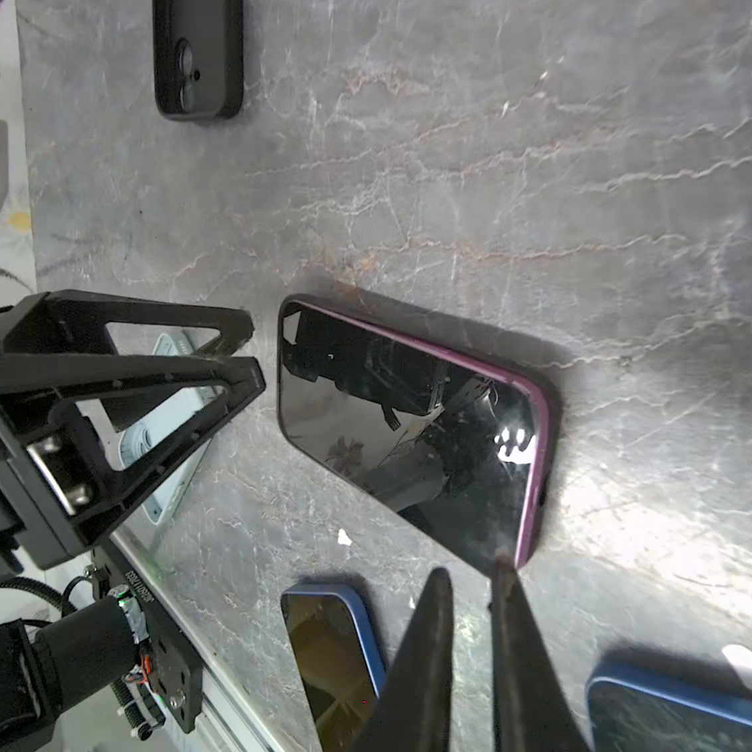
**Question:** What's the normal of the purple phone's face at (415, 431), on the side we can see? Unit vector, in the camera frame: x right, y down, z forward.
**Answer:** [-0.72, 0.21, -0.66]

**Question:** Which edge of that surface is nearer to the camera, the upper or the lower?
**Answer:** Upper

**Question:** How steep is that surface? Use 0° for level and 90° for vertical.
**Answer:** 2°

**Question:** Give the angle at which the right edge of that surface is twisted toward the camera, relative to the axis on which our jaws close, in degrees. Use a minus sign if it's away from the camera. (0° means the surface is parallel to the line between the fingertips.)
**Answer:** 35

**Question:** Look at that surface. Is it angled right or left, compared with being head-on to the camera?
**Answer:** Left

